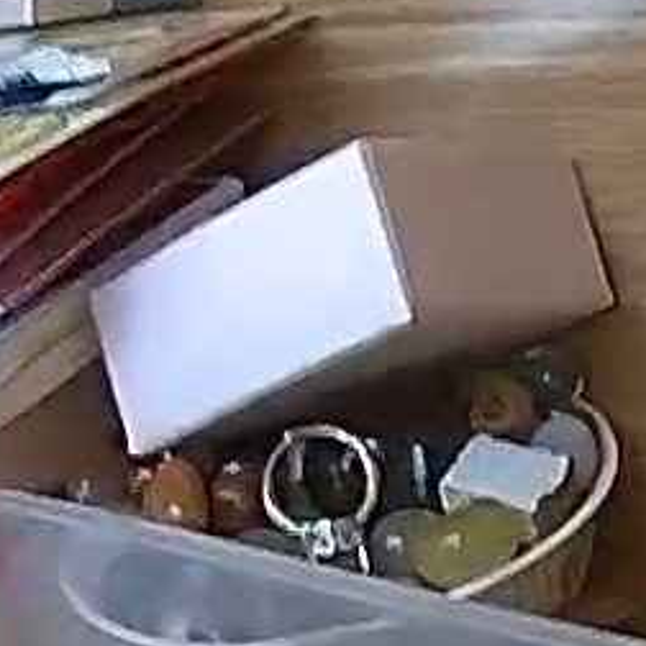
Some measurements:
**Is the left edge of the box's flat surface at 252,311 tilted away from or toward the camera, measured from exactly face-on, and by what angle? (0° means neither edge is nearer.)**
40 degrees away from the camera

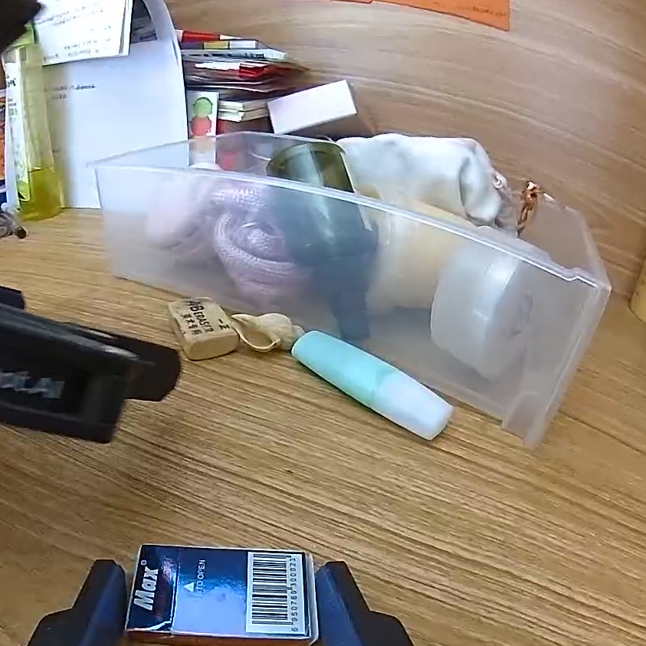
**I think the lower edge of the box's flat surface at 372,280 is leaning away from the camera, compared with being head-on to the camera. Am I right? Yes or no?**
yes

